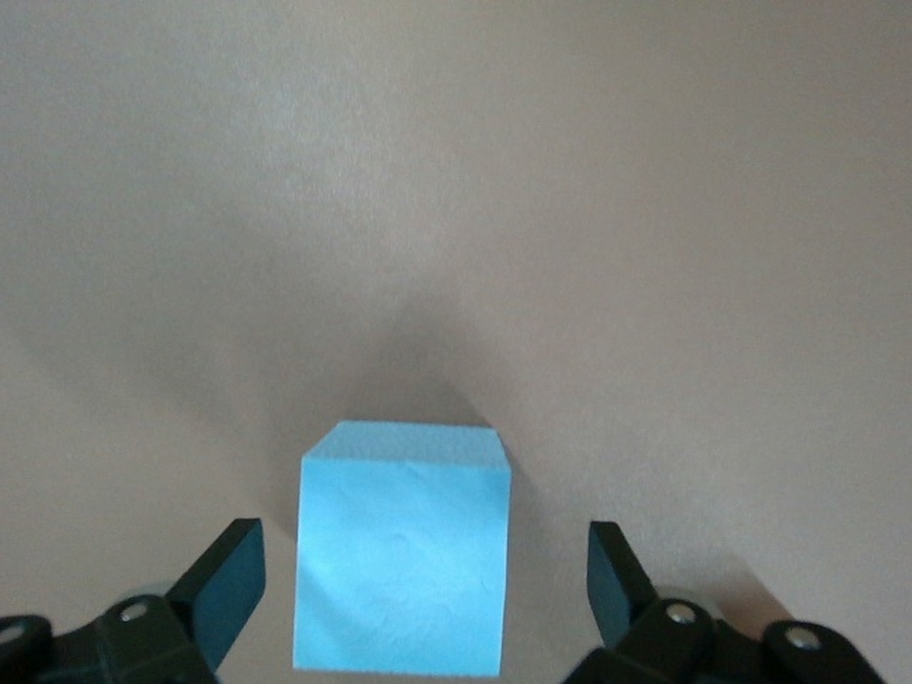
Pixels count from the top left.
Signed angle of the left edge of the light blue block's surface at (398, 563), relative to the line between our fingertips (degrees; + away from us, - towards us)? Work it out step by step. Normal (right, down, forward): [0.00, 0.03, -1.00]
Line between the fingertips: [1.00, -0.02, -0.01]
Result: -1
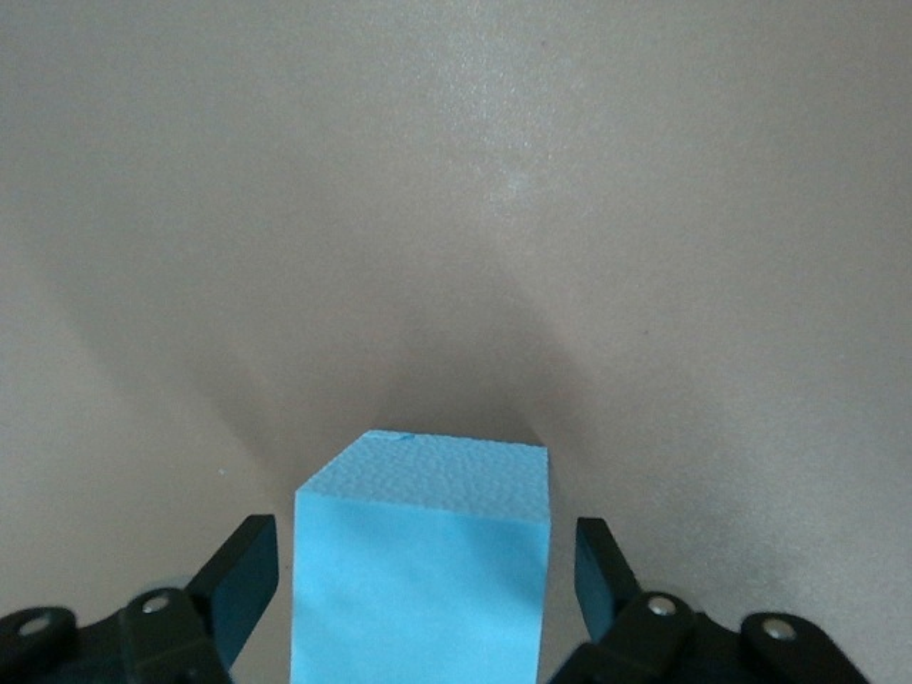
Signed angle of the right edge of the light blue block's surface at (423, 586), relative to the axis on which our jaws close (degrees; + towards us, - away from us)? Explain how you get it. Normal (right, down, forward): [-0.14, 0.10, -0.98]
Line between the fingertips: [1.00, -0.02, -0.01]
Result: 8
